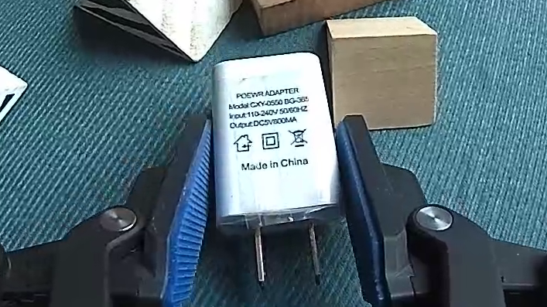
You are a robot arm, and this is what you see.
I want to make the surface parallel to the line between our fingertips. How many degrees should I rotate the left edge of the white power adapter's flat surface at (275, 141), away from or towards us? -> Turn it towards us by 3°.
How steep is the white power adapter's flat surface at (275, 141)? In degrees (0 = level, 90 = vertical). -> 2°.
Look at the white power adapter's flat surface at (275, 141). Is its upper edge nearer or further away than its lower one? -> Further away.
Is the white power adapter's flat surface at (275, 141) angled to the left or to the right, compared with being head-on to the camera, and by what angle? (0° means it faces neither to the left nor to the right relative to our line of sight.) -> Left by 4°.
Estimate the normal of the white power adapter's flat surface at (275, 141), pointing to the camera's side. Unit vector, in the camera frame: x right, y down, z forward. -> [-0.06, -0.38, -0.92]
